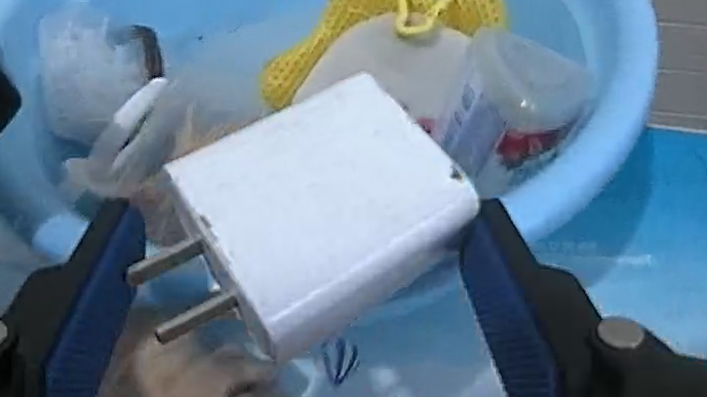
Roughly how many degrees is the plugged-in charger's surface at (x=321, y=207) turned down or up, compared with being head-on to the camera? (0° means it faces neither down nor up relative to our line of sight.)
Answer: Up by 29 deg.
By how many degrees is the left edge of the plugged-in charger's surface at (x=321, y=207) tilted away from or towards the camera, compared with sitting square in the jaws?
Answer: 0 deg.
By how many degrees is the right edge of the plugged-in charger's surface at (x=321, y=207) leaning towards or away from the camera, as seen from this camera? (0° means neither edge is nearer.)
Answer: Away by 2 deg.
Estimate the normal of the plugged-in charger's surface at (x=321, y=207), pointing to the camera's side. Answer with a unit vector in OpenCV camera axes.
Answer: [0.07, -0.50, -0.86]
